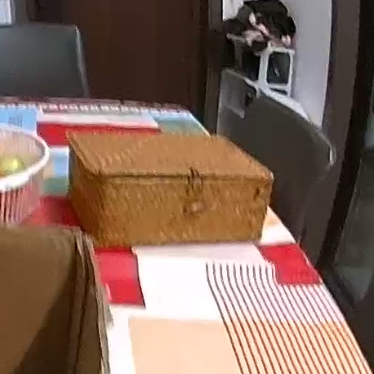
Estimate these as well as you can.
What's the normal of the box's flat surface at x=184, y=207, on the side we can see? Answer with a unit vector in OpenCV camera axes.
[0.42, 0.36, -0.84]
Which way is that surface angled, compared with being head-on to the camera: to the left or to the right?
right
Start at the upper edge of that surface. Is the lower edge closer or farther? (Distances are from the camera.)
farther
